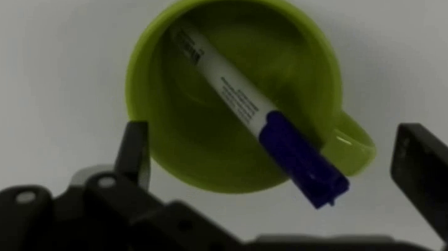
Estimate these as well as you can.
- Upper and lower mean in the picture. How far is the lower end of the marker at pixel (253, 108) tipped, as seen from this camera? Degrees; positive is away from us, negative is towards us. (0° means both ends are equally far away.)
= -39
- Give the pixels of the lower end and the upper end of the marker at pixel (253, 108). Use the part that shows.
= (338, 199) and (173, 23)
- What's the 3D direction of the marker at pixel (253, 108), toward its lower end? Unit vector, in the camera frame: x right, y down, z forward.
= [0.51, 0.62, -0.60]
